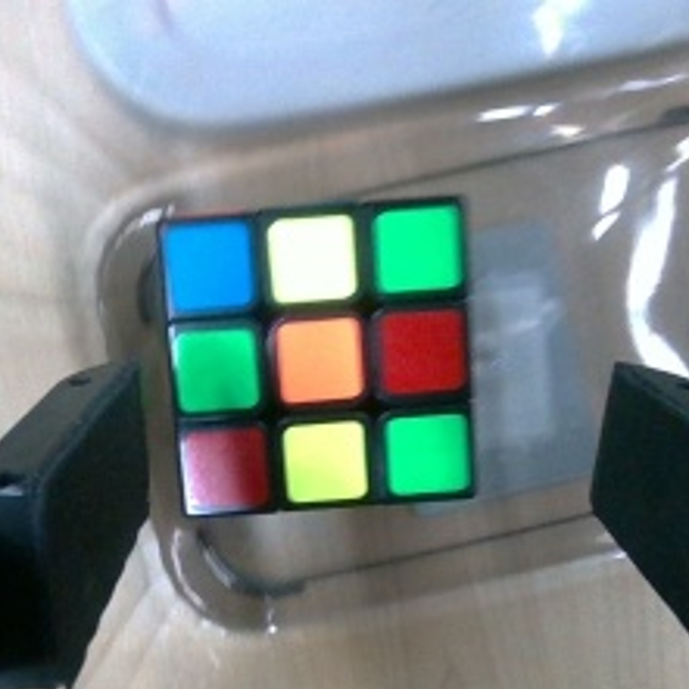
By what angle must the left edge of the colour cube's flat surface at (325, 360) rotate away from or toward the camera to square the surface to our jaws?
Turn it toward the camera by 1°
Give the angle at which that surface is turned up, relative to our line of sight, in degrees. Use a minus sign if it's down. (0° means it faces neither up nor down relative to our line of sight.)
-4
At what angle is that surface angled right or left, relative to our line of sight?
Right by 1°
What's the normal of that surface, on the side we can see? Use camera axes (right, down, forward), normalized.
(0.04, 0.05, -1.00)
